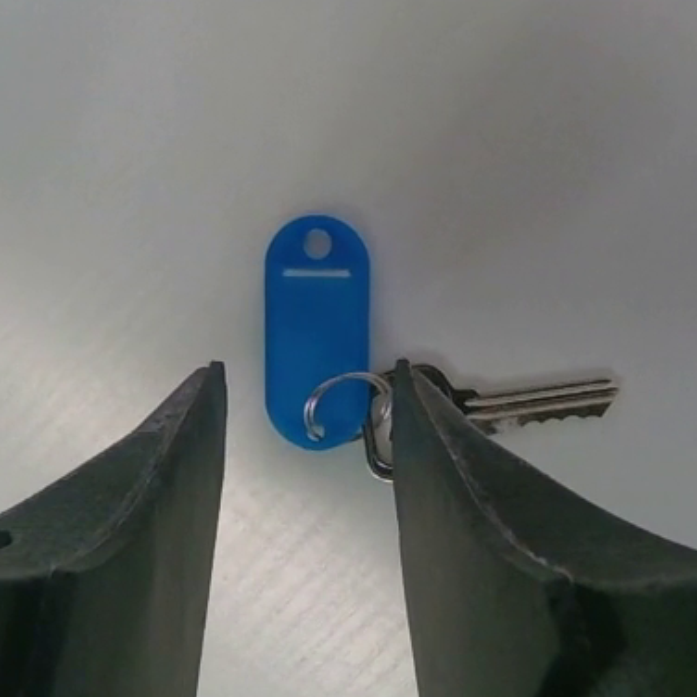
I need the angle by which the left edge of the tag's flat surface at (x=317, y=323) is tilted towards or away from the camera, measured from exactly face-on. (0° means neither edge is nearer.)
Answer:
away from the camera by 6 degrees
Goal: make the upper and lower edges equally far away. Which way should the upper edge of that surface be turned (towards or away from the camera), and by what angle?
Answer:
turn it away from the camera by 6 degrees
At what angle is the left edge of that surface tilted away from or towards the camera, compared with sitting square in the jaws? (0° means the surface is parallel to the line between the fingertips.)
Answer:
away from the camera by 6 degrees
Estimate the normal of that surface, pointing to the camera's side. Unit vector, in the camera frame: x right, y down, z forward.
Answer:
[-0.06, 0.14, -0.99]
